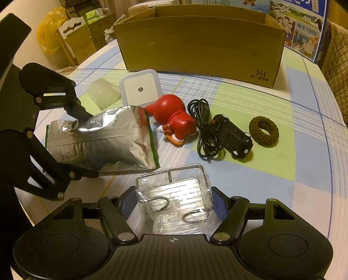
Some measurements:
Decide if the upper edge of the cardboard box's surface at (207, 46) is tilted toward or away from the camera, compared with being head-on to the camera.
toward the camera
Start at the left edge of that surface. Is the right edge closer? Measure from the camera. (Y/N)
Y
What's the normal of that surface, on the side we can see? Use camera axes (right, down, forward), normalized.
[-0.32, 0.80, -0.51]
